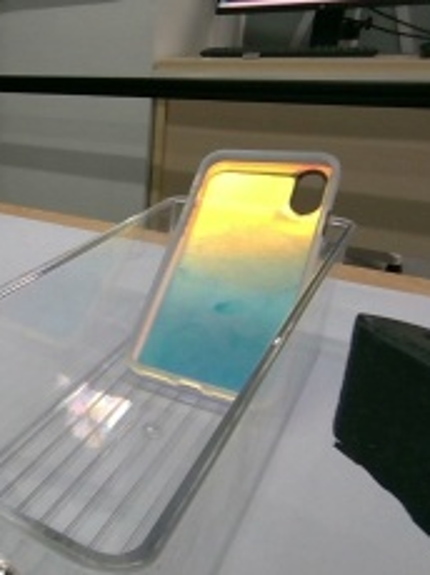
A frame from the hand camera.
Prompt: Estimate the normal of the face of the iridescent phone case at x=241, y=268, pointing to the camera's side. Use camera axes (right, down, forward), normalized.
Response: (-0.11, -0.48, -0.87)

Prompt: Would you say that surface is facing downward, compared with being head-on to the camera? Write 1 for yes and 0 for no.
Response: 0

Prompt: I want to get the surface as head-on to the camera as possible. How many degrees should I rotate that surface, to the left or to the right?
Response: turn it to the right by 5°

